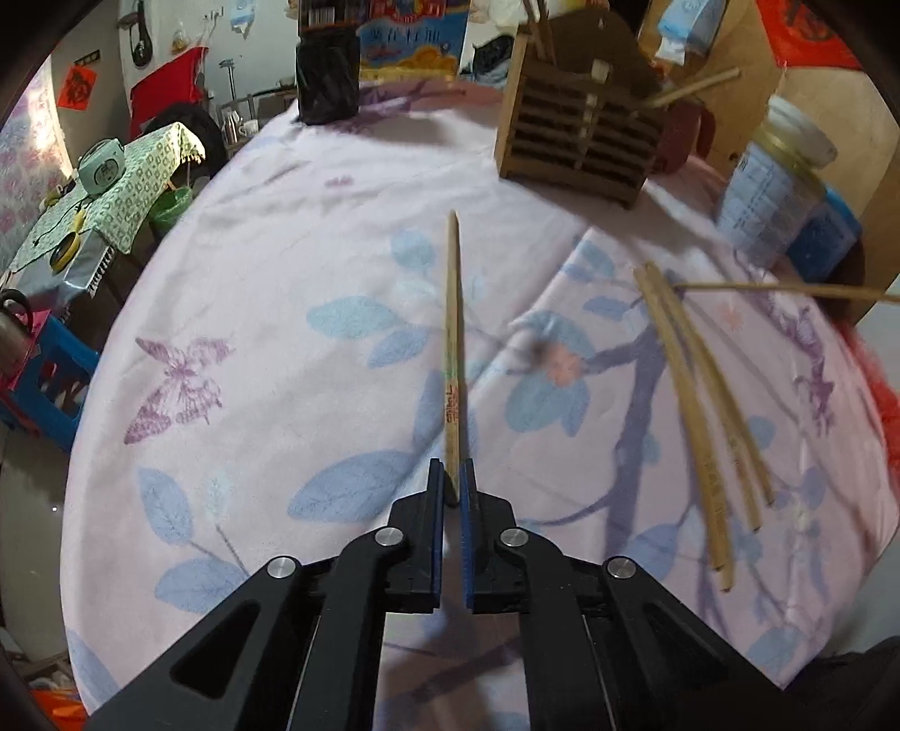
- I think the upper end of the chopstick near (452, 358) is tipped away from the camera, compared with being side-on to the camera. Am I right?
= yes
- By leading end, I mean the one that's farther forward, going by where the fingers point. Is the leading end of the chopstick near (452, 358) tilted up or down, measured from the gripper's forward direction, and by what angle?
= up by 44 deg
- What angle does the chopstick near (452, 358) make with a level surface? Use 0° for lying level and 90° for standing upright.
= 0 deg
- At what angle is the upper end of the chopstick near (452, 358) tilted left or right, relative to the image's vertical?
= 0 deg
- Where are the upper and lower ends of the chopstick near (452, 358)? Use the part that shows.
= (453, 211) and (452, 506)
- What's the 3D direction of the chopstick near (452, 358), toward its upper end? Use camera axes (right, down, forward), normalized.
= x=0.01, y=-0.84, z=0.55
